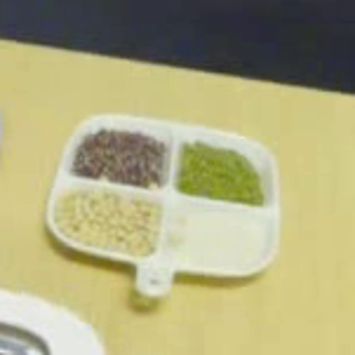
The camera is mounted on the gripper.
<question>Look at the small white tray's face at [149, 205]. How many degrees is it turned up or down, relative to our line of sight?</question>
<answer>Up by 45°.</answer>
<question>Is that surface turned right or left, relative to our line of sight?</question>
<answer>Right.</answer>
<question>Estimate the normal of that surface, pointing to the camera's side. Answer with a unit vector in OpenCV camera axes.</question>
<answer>(0.19, -0.73, -0.66)</answer>
